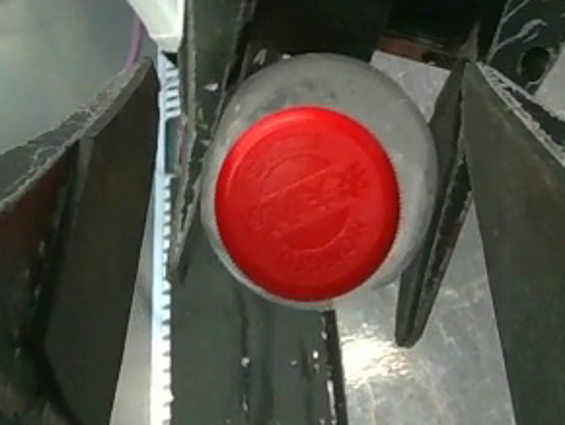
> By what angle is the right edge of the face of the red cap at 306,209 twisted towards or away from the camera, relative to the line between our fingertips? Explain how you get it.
Normal (right, down, forward): (-0.09, 0.07, -0.99)
Line between the fingertips: (1.00, 0.00, -0.05)
Result: 2° towards.
